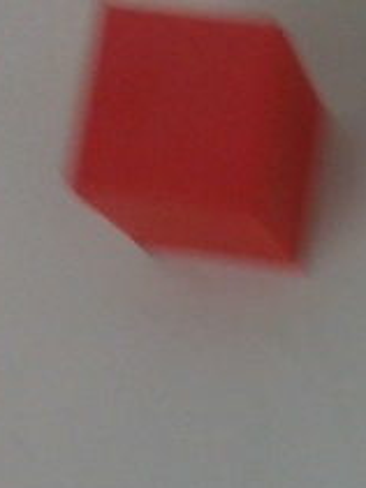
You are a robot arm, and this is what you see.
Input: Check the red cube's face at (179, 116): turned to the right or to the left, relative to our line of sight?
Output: left
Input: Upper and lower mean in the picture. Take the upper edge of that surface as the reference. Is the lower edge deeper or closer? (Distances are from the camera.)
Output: closer
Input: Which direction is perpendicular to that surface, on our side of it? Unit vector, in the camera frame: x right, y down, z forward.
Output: x=-0.29, y=-0.18, z=-0.94
